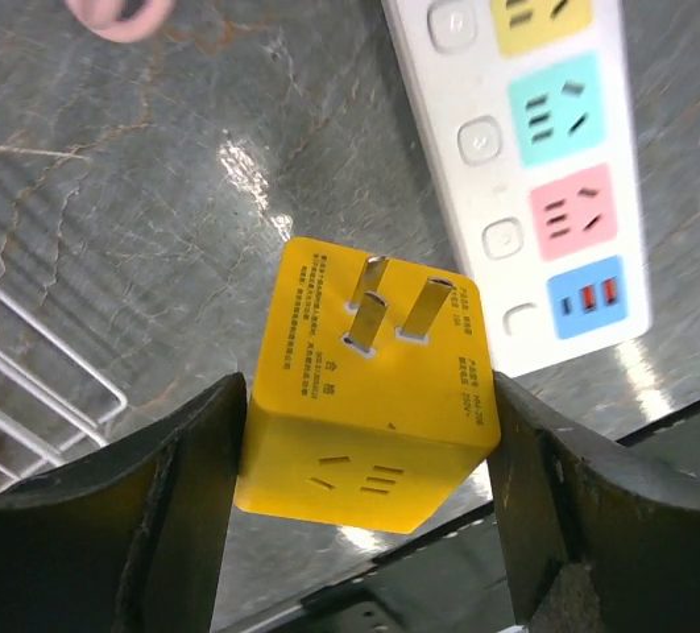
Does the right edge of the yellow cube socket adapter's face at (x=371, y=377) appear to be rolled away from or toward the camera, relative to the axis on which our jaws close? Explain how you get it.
Normal (right, down, forward): [0.24, -0.58, -0.78]
Line between the fingertips: [1.00, -0.01, -0.04]
Result: away
